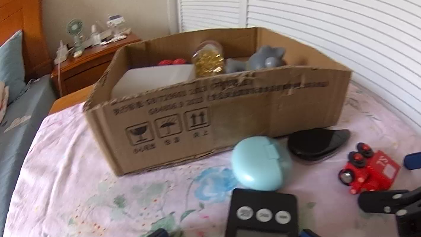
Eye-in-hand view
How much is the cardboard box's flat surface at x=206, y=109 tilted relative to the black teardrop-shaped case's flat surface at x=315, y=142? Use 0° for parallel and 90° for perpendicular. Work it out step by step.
Normal (right, down, forward): x=0.25, y=0.51, z=-0.82
Other normal: x=-0.04, y=-0.82, z=-0.57
Result: 88 degrees.
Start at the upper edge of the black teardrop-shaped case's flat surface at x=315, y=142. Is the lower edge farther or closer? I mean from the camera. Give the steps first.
Normal (right, down, forward): x=-0.04, y=-0.82, z=-0.57
Result: Closer.
